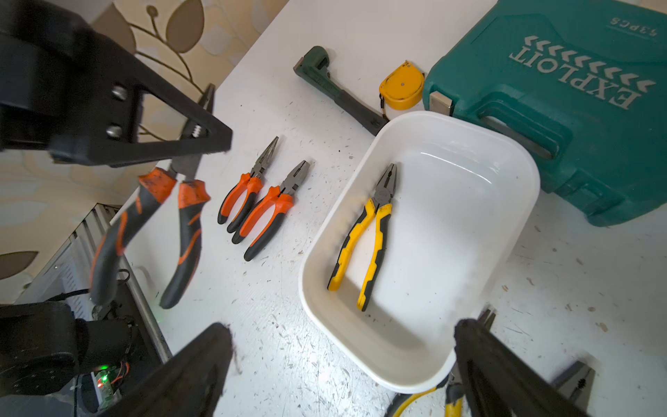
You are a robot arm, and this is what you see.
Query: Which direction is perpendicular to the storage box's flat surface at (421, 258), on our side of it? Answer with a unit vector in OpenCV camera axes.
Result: (-0.32, -0.30, -0.90)
